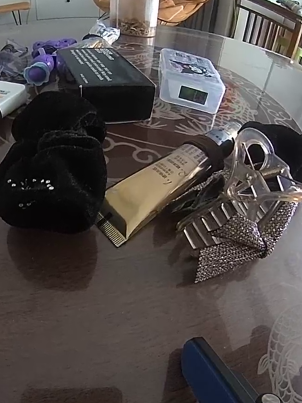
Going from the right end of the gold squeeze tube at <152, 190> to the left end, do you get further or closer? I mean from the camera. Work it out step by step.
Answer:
Ends: left <101, 231>; right <202, 149>
Axis, right to left (right, down, forward): (-0.70, 0.58, -0.43)
Result: closer
